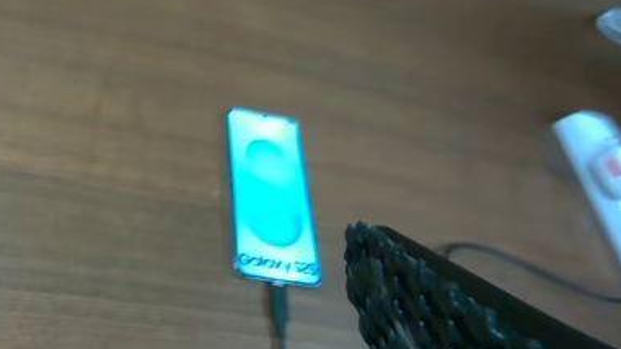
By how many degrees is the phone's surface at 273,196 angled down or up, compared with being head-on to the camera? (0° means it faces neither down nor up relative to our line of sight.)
Up by 24°
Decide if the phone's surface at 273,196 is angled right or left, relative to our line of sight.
Right
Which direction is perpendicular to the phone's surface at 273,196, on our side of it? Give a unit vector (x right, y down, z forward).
[0.50, -0.40, -0.76]
